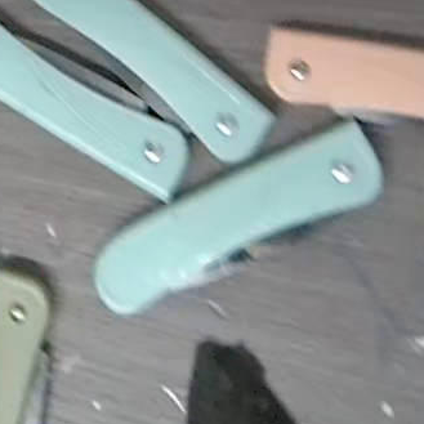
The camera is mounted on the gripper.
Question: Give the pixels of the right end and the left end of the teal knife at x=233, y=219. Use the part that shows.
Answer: x=372, y=147 and x=97, y=289

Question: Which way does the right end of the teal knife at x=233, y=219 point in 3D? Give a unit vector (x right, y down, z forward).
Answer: (0.88, -0.44, -0.16)

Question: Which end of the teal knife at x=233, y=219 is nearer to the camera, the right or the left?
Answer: right

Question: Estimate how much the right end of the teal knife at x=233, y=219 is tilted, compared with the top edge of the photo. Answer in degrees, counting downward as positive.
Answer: -27

